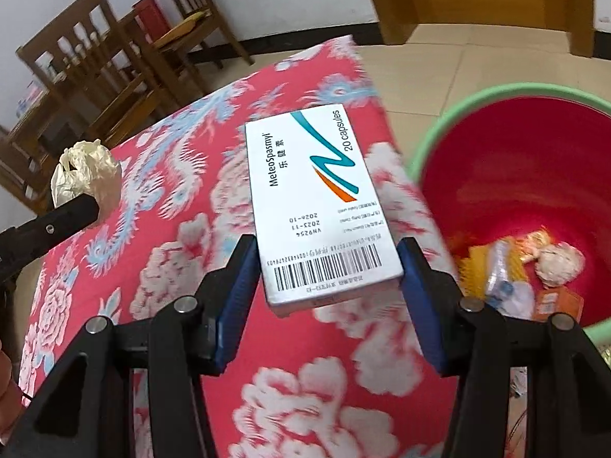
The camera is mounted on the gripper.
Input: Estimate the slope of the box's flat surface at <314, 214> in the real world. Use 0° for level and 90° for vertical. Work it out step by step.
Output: Normal (right, down, forward): x=-0.12, y=-0.42, z=-0.90
Up: x=-0.41, y=-0.50, z=-0.76
Result: 19°.
